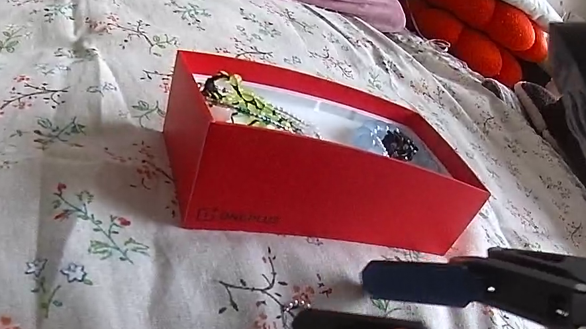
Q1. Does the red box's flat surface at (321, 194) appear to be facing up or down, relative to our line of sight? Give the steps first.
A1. Normal (right, down, forward): (0.32, 0.55, -0.77)
Result: down

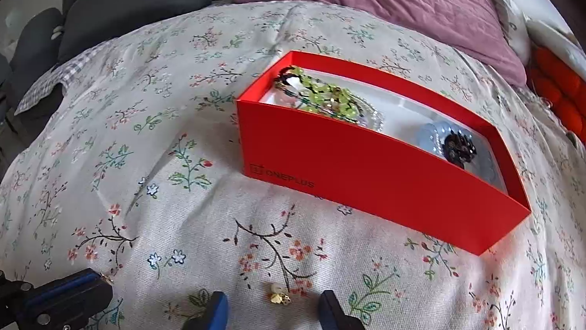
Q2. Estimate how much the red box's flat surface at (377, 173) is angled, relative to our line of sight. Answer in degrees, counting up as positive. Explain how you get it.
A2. Normal (right, down, forward): (-0.31, 0.63, -0.71)
Result: -40

